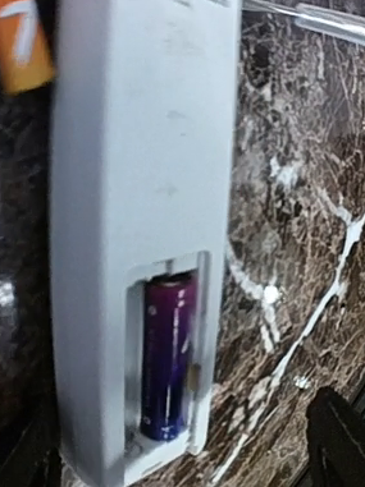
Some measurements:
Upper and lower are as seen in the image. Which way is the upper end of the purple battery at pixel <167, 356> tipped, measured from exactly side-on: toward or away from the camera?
toward

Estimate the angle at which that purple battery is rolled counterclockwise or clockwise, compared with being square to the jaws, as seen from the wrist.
clockwise by 5°

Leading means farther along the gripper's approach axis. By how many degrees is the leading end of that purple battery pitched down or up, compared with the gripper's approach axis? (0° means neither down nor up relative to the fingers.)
up by 74°

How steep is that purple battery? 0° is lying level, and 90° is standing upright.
2°

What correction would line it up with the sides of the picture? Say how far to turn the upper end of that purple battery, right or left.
turn it left by 4°

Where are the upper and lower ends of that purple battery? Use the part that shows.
<172, 272> and <161, 440>

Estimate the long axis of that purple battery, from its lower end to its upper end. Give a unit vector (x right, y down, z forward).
[0.06, -0.96, -0.28]

